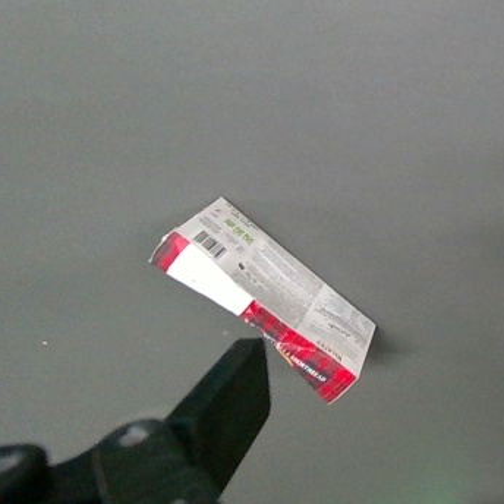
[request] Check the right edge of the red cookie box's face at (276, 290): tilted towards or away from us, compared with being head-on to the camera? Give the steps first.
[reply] Normal (right, down, forward): x=0.56, y=-0.65, z=-0.52
Result: away from us
